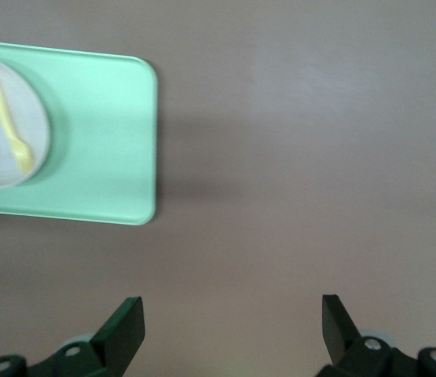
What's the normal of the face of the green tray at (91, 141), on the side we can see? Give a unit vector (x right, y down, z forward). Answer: [-0.11, 0.27, -0.96]
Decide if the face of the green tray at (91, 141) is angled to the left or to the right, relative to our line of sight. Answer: to the left
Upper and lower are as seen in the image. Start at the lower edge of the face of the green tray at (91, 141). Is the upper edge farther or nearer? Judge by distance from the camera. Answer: nearer
